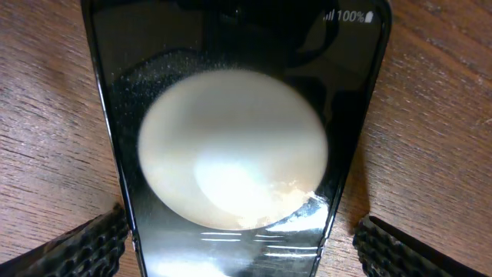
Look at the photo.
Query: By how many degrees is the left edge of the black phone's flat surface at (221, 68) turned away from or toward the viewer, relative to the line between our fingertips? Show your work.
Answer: Normal (right, down, forward): (0.00, 0.40, -0.92)
Line between the fingertips: (1.00, 0.01, 0.00)
Result: 0 degrees
